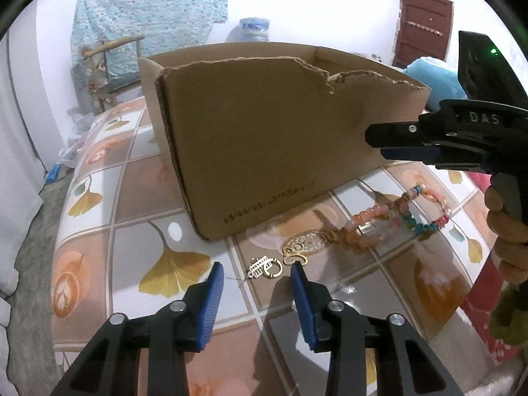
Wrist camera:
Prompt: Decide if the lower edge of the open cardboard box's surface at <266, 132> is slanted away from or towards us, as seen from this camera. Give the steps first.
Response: Normal (right, down, forward): (0.50, 0.66, -0.56)
Result: away from us

